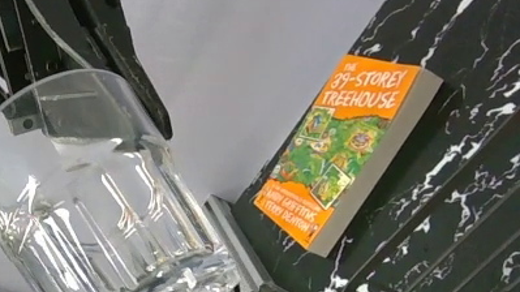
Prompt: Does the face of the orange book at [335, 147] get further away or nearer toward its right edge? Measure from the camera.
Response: nearer

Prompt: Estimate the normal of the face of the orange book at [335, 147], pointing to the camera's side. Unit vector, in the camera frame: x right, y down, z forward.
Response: x=-0.76, y=-0.40, z=-0.51

